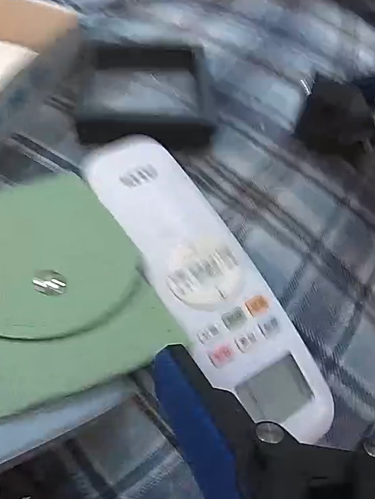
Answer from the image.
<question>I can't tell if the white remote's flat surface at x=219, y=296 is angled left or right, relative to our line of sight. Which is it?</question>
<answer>Right.</answer>
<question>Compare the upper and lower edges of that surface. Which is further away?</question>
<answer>Upper.</answer>
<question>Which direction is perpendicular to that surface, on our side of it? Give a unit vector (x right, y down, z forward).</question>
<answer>[0.13, -0.50, -0.86]</answer>
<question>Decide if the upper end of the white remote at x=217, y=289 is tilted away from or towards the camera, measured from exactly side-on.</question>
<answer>Away.</answer>
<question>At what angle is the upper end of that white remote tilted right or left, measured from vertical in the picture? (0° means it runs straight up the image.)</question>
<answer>33° left.</answer>
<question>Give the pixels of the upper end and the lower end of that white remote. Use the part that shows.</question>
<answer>x=107, y=140 and x=309, y=446</answer>
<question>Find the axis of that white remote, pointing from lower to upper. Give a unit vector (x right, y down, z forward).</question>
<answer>[-0.55, -0.76, 0.35]</answer>
